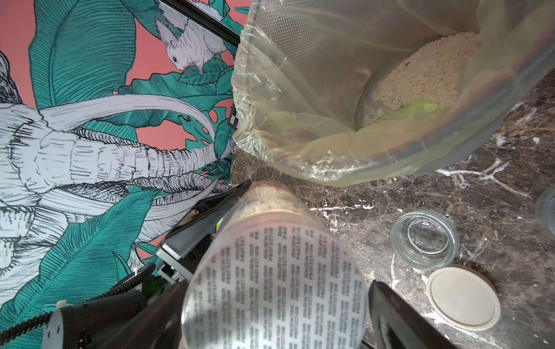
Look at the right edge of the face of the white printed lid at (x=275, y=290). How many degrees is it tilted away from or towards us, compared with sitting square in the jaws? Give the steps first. Normal (right, down, forward): [0.10, 0.05, -0.99]
Line between the fingertips: [1.00, 0.01, 0.00]
Result: Away by 6 degrees.
